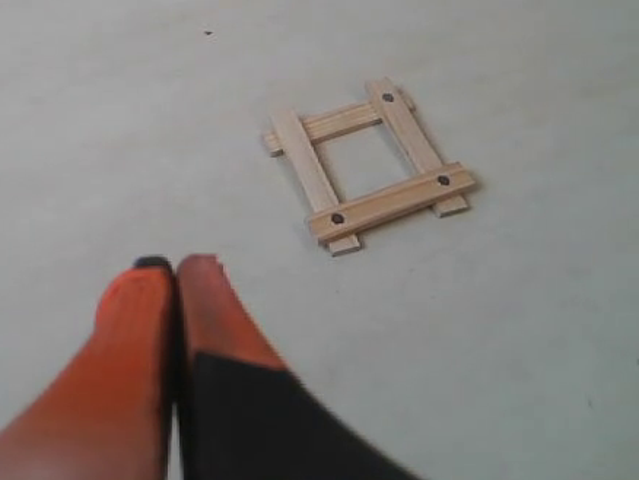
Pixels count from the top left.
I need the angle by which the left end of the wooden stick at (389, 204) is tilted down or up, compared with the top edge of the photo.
Down by 21°

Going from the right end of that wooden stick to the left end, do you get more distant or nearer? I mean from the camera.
Nearer

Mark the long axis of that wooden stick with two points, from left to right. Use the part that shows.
(312, 233) and (471, 173)

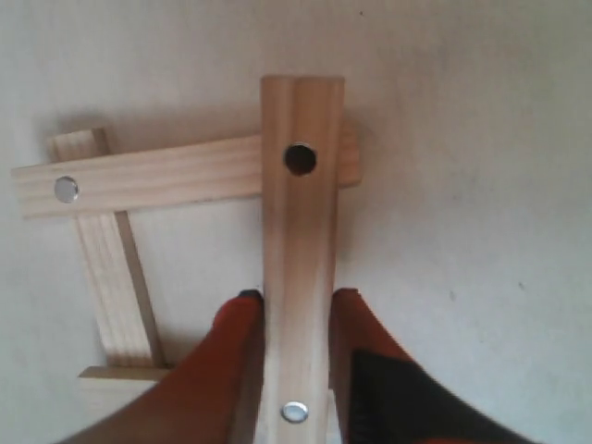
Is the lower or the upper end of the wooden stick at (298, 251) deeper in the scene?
Lower

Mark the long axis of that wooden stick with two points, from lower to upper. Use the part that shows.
(297, 443) and (298, 77)

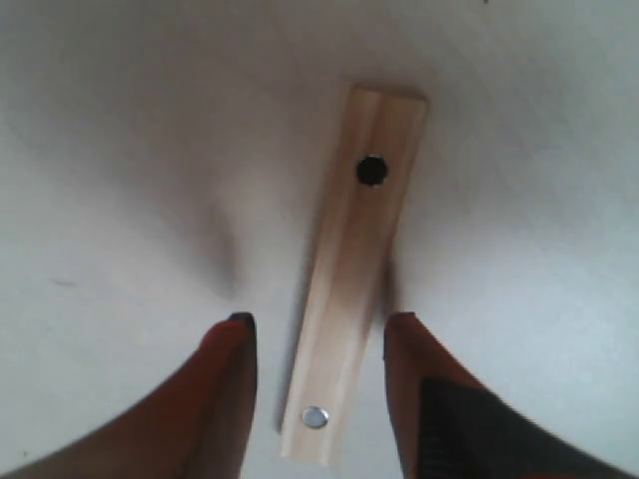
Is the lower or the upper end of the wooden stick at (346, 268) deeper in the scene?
Lower

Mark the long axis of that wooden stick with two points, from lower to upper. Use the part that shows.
(304, 462) and (386, 90)

